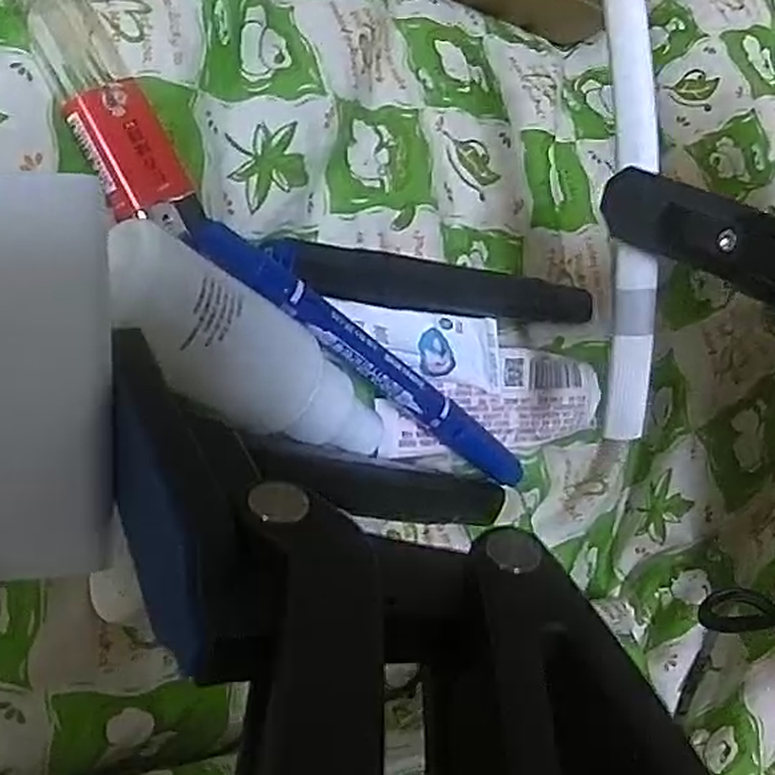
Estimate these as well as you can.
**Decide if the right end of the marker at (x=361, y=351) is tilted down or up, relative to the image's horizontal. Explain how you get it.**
Ends: right (x=519, y=482); left (x=198, y=222)
Result: down

